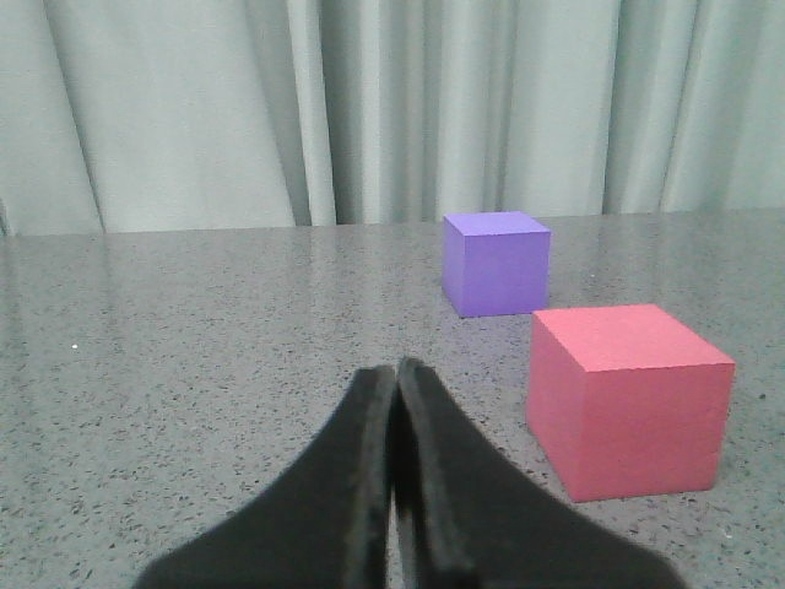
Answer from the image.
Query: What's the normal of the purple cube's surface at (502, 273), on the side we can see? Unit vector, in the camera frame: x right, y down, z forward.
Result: (0.14, 0.37, -0.92)
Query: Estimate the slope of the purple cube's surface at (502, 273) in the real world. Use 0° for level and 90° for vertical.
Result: 89 deg.
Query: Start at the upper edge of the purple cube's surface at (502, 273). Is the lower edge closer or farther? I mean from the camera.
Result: Farther.
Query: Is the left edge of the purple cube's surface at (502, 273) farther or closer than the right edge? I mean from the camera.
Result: Closer.
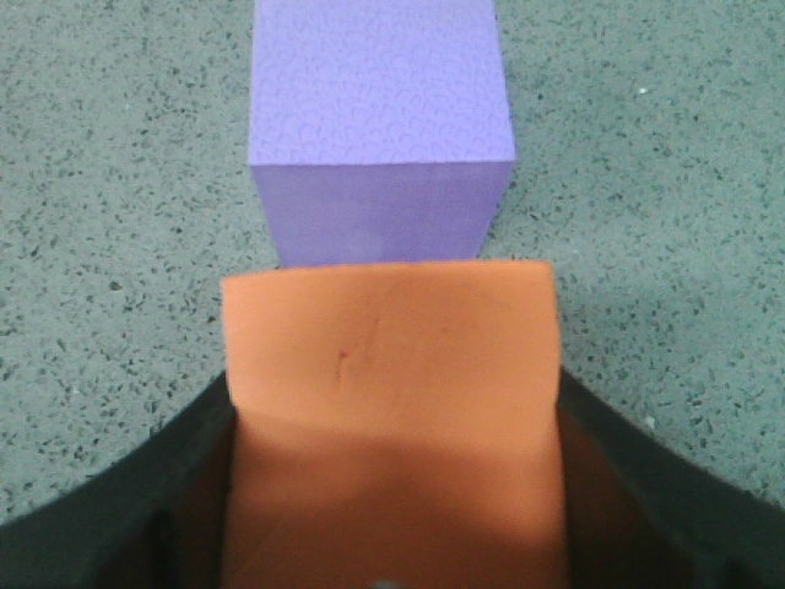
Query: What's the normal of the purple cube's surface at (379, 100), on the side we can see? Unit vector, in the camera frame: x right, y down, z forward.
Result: (0.02, -0.37, -0.93)
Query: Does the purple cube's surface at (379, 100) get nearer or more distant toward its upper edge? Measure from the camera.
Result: More distant.
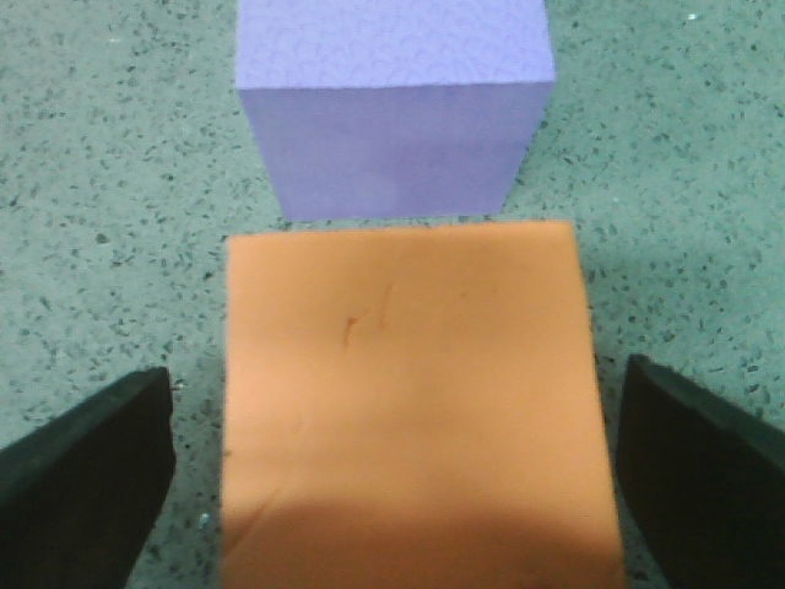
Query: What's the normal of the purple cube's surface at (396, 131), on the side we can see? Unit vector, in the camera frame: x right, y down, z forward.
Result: (0.03, 0.95, -0.30)
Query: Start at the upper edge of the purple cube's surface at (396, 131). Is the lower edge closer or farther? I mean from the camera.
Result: Farther.
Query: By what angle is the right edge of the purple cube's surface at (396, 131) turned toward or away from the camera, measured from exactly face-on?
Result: Away from the camera by 4 deg.
